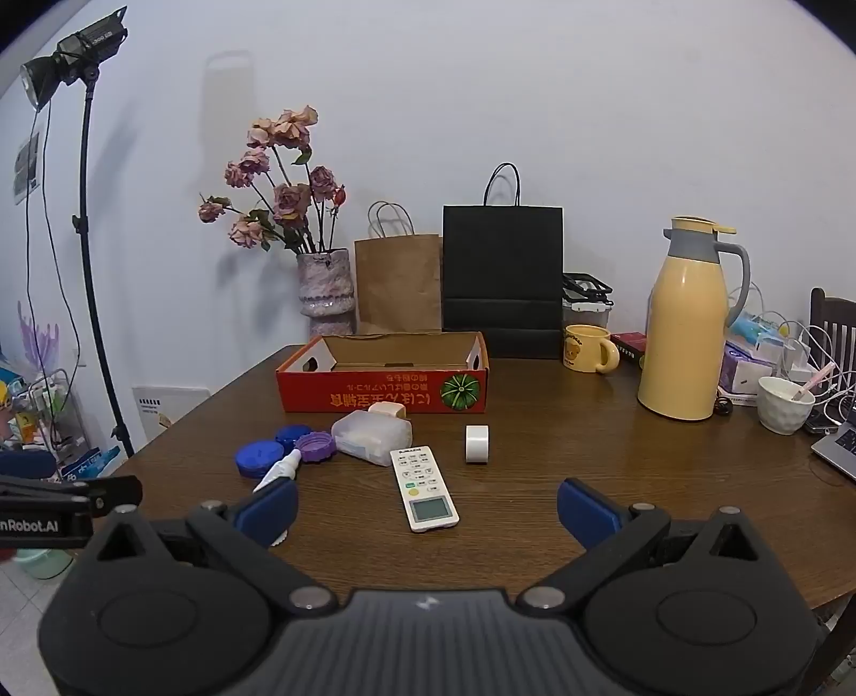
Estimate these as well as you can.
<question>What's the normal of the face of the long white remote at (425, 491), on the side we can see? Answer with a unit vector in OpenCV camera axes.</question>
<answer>x=-0.01, y=-0.92, z=-0.39</answer>
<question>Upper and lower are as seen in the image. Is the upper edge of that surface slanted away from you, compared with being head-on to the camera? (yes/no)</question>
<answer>yes</answer>
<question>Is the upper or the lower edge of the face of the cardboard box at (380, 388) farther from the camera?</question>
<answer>the lower edge</answer>
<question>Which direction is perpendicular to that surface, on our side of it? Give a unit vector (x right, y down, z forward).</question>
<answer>x=-0.07, y=0.34, z=-0.94</answer>
